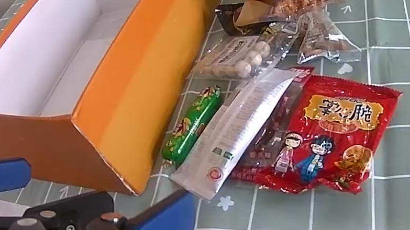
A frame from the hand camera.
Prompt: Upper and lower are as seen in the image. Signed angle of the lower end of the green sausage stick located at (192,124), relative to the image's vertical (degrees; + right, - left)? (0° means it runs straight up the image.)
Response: -34

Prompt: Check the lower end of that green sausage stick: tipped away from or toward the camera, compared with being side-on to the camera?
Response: toward

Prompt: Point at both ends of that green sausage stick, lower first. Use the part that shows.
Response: (167,161) and (218,87)

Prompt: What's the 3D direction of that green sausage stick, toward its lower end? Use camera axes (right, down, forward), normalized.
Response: [-0.53, 0.76, -0.37]

